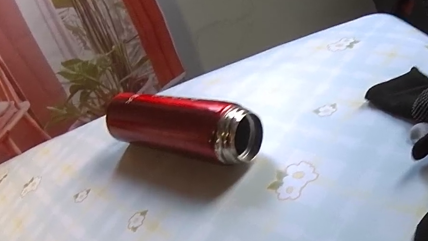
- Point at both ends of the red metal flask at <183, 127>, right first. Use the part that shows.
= <261, 141> and <106, 113>
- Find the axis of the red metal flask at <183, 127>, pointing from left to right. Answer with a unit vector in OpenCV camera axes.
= (0.76, 0.12, -0.64)
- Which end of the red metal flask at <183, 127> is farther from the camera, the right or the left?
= Left
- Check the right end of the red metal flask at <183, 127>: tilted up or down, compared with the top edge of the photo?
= Down
